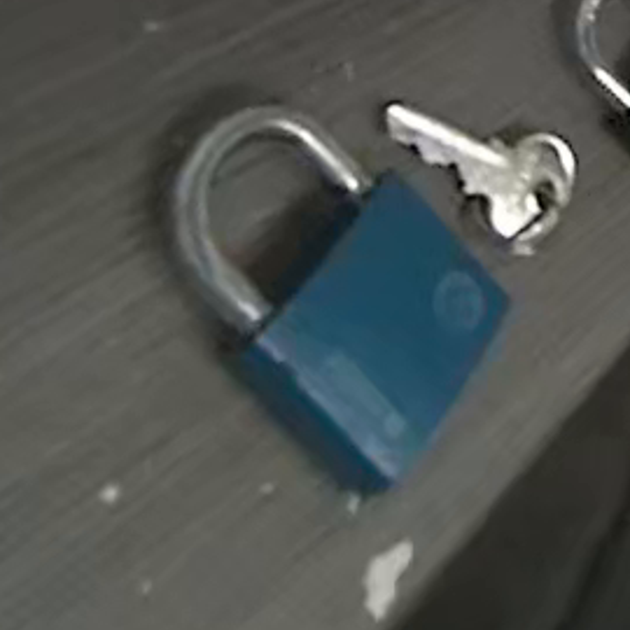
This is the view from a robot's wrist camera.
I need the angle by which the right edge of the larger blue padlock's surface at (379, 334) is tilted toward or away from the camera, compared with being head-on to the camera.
away by 32 degrees

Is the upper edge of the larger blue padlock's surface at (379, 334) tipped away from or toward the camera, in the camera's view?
away

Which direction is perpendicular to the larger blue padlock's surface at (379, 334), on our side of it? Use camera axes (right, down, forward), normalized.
(0.49, -0.20, -0.85)

